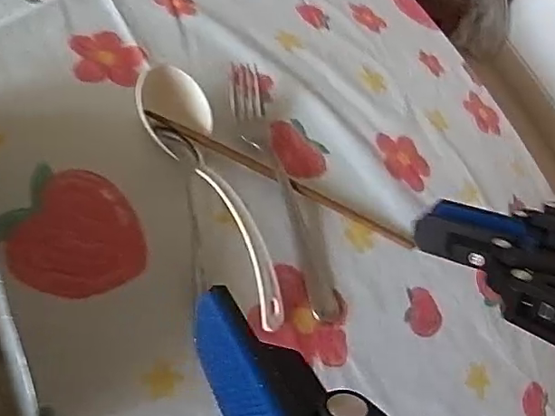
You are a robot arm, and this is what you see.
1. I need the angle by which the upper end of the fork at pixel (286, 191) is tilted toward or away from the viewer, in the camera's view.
26° away.
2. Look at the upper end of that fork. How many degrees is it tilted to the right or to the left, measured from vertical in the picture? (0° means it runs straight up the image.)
23° left.
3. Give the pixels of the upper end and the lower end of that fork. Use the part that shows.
(229, 66) and (335, 318)
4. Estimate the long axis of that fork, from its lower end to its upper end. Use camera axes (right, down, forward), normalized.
[-0.36, -0.85, 0.39]
